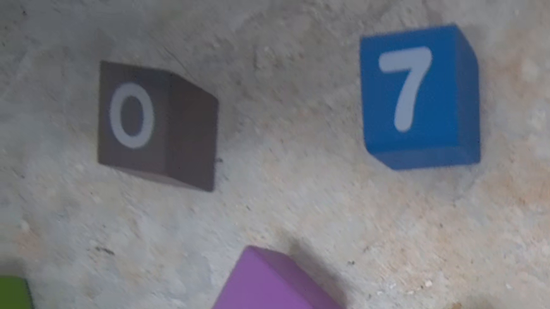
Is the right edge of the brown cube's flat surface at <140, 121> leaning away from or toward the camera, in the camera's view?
toward the camera
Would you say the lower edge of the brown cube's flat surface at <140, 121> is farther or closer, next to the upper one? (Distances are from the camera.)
closer
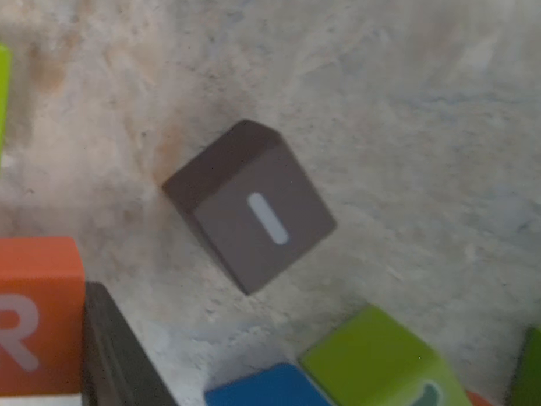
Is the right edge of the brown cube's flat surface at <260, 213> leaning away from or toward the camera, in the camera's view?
away from the camera
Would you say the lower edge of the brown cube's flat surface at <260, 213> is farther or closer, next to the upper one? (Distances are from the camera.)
farther
